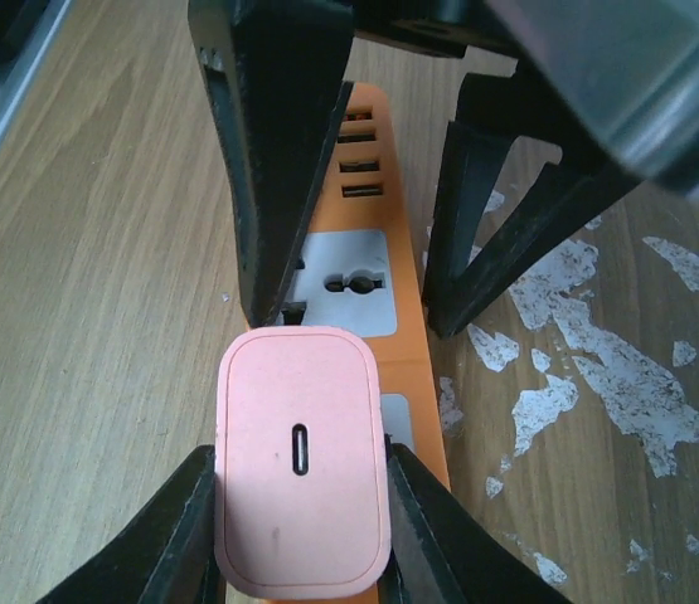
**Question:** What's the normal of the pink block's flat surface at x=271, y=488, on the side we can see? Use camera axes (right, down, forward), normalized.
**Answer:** [0.10, -0.37, -0.92]

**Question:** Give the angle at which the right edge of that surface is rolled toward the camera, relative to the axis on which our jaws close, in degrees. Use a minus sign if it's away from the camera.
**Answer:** -1

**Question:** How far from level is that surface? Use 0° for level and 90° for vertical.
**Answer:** 4°

